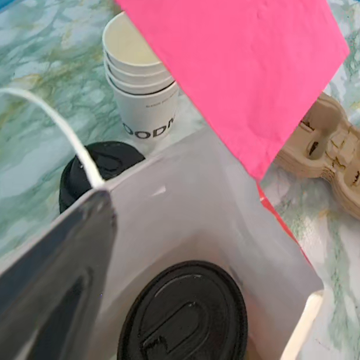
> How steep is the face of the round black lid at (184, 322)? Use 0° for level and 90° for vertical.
6 degrees
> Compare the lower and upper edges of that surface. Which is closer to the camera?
The lower edge
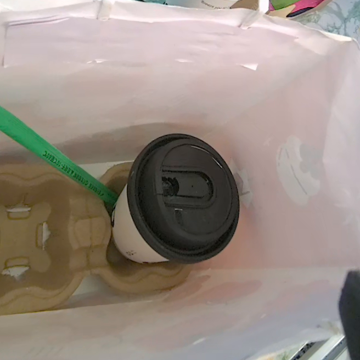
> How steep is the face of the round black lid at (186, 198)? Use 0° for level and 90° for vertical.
6 degrees
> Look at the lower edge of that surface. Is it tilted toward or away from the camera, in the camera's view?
Toward the camera
